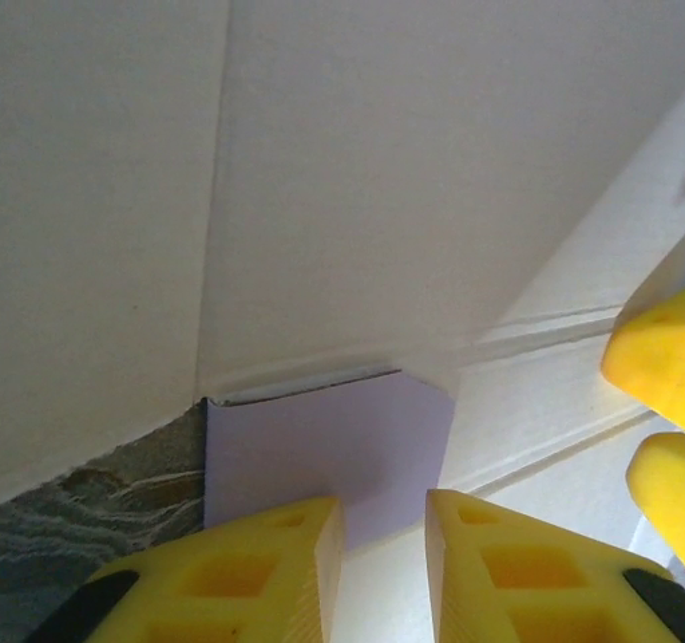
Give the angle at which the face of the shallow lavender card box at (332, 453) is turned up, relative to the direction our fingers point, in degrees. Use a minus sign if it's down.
-2
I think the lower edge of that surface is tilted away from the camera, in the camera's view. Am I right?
Yep
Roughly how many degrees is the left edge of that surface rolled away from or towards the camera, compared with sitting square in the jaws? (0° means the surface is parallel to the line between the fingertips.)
Towards the camera by 37 degrees
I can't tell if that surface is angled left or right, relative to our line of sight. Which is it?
Right
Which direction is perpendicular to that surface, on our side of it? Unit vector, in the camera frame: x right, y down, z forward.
x=0.55, y=0.37, z=-0.75
